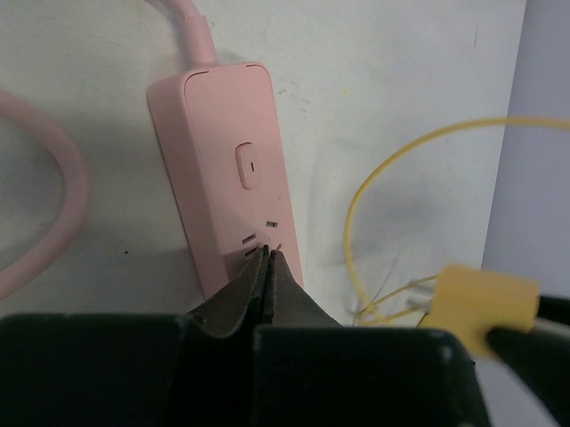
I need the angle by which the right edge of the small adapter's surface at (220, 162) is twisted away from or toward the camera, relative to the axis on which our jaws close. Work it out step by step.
Normal (right, down, forward): (0.74, 0.17, -0.66)
Line between the fingertips: (1.00, 0.01, 0.00)
Result: 48 deg away.
